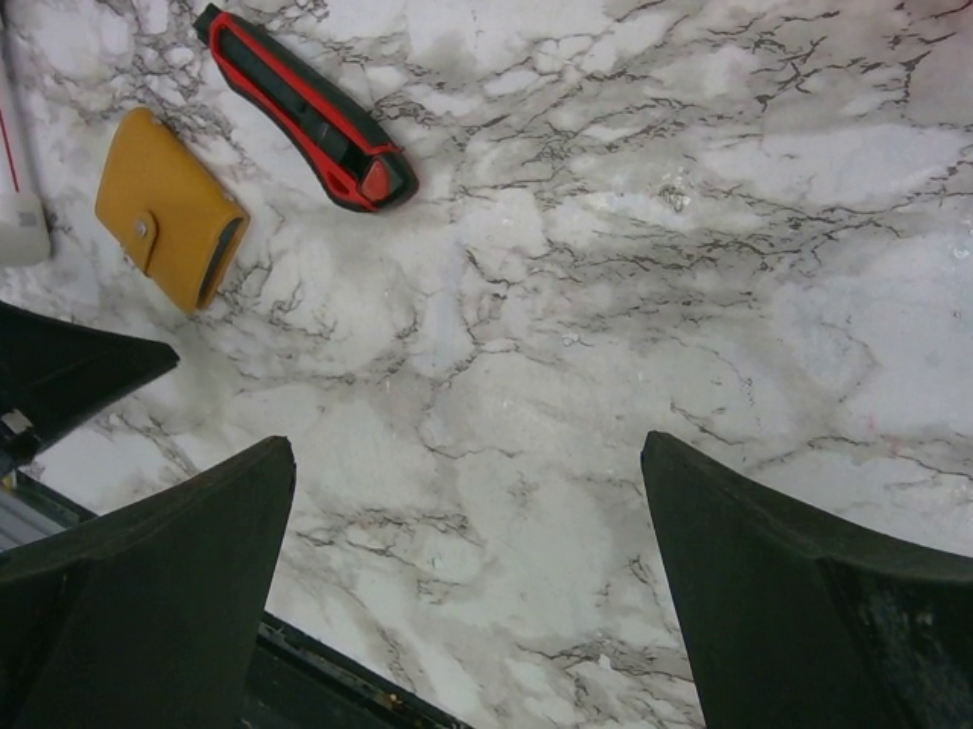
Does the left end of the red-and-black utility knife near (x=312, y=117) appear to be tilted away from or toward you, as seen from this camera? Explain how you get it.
Ends: left (x=201, y=14); right (x=404, y=204)
Axis, right to left (right, down, forward): (-0.68, -0.68, 0.29)
Result: away

